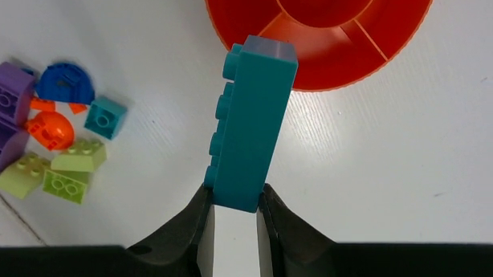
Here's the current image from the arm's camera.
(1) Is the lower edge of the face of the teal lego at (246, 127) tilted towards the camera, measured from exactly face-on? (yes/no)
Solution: no
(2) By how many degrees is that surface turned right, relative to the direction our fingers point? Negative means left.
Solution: -8
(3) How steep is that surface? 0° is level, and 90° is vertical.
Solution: 5°
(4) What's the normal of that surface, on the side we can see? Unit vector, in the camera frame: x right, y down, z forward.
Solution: x=-0.10, y=0.43, z=-0.90
